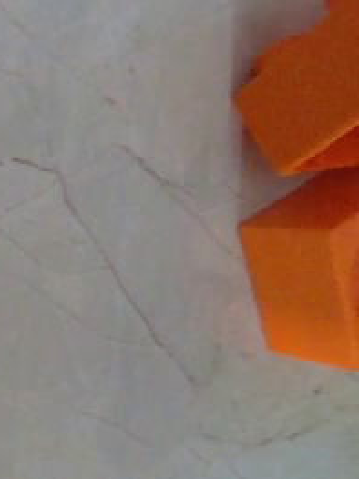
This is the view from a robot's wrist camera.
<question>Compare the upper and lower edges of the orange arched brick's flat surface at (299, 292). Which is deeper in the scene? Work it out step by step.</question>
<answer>Normal (right, down, forward): (-0.65, 0.39, -0.65)
Result: lower</answer>
